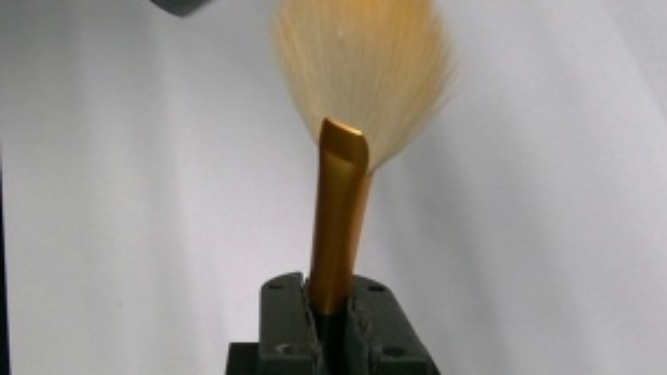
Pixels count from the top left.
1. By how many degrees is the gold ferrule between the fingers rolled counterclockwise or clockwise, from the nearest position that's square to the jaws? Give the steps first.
Ends: lower (328,314); upper (348,121)
Axis, upper to lower (right, down, forward): [-0.09, 0.96, 0.26]
Fingers: [-0.12, -0.14, 0.98]
Result: 2 degrees CW
